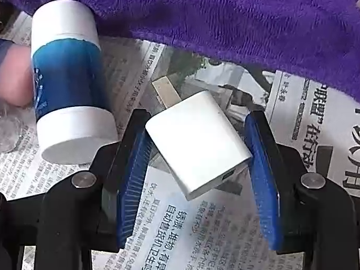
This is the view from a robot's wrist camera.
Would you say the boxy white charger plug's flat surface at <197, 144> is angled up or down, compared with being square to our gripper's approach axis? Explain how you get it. Normal (right, down, forward): (-0.18, -0.19, -0.96)
Fingers: (0.05, -0.53, 0.84)
Result: Up
